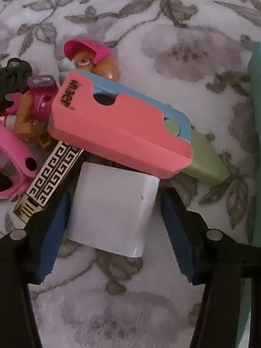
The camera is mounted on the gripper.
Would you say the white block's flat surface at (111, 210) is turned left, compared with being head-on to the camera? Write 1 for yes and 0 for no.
1
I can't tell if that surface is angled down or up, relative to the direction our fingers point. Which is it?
up
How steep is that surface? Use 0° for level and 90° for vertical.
4°
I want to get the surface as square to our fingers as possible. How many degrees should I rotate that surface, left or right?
turn it right by 10°
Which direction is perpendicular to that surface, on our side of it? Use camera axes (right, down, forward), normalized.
[-0.07, -0.10, -0.99]
